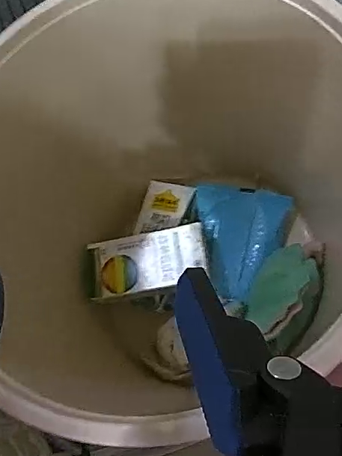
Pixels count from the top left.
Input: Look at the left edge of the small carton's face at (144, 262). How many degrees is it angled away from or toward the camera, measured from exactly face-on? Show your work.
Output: Normal (right, down, forward): [-0.21, -0.25, -0.95]
Result: away from the camera by 16°
